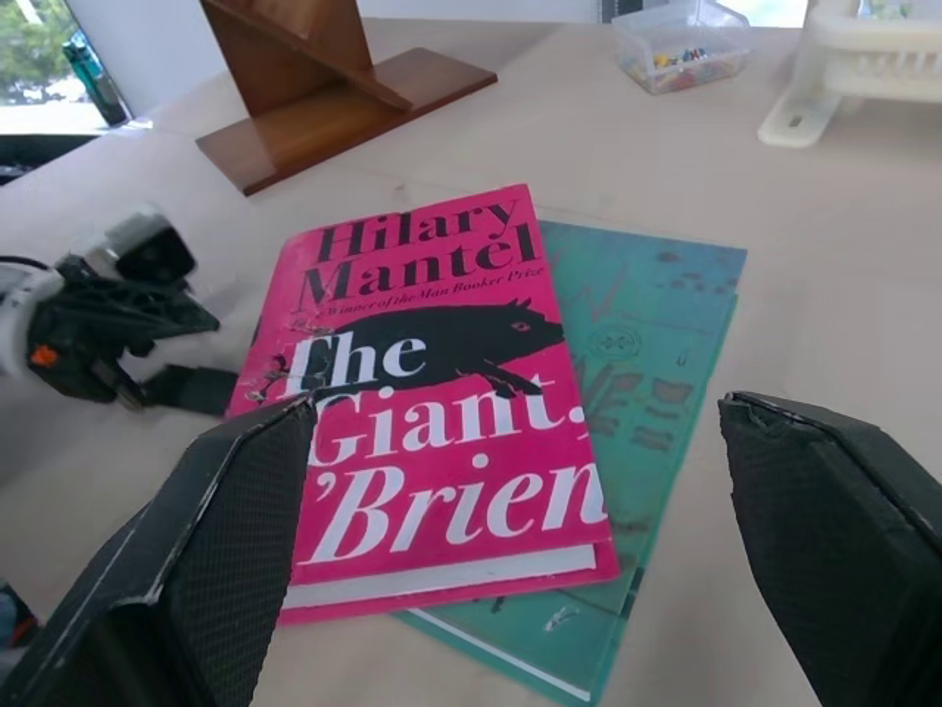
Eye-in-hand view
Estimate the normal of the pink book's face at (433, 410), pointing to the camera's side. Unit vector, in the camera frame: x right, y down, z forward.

[-0.20, -0.69, -0.70]

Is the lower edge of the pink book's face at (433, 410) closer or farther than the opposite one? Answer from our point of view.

Closer

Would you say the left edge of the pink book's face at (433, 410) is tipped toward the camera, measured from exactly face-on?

No

